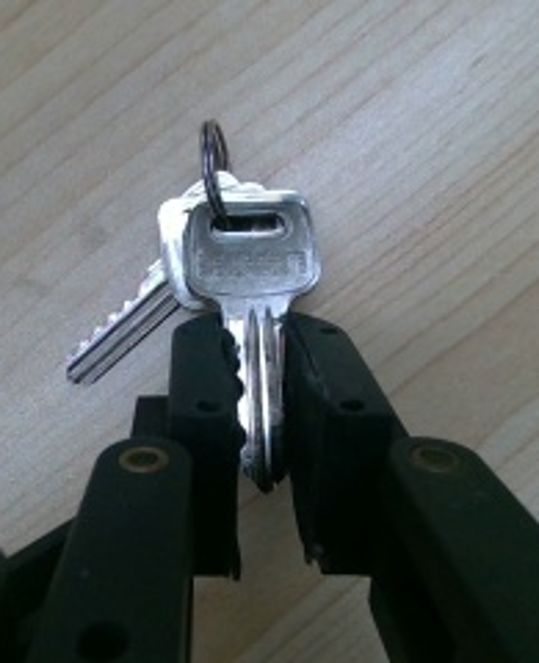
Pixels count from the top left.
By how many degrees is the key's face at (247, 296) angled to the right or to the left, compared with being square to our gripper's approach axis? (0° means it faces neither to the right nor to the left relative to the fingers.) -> 4 degrees to the left
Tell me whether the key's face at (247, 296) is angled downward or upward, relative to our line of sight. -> upward
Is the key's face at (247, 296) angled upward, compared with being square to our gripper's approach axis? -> yes
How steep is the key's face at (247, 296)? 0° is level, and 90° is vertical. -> 4 degrees
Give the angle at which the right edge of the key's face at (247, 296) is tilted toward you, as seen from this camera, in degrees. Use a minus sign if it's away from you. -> -2
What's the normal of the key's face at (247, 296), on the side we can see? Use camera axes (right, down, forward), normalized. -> (0.07, -0.14, -0.99)
